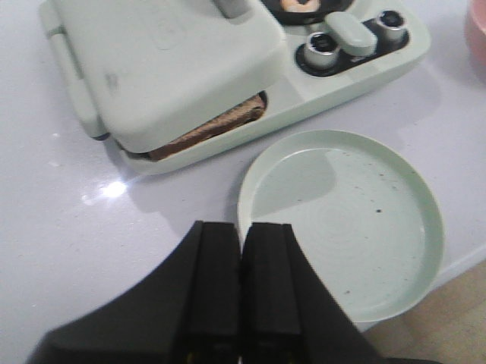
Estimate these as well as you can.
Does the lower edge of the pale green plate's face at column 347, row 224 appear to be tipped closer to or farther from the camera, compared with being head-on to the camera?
closer
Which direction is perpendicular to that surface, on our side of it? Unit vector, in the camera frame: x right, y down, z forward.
[0.01, -0.45, -0.89]
